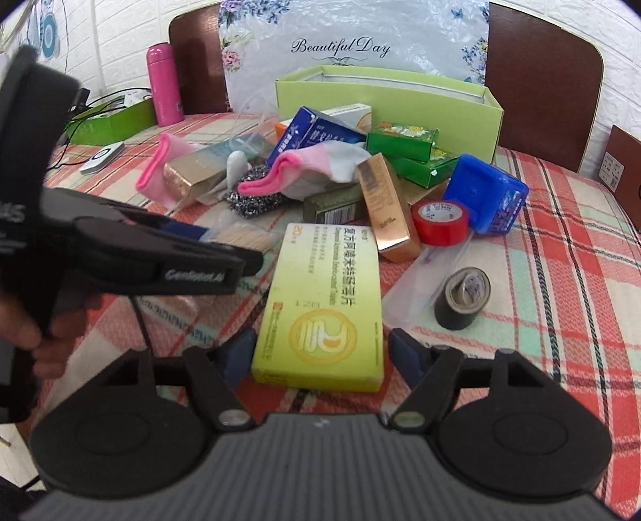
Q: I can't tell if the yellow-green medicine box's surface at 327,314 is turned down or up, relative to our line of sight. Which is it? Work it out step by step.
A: Normal (right, down, forward): x=-0.03, y=-0.71, z=-0.71
Result: up
